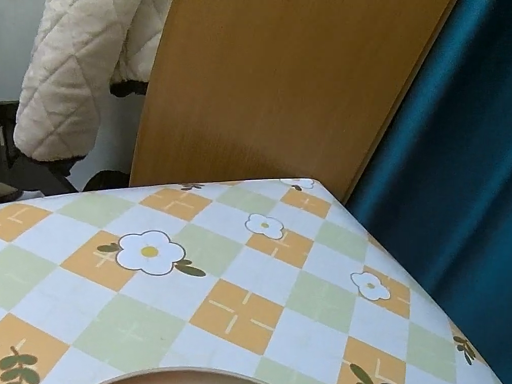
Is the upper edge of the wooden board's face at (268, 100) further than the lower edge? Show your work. Normal (right, down, forward): (-0.01, 0.48, -0.88)
Result: nope
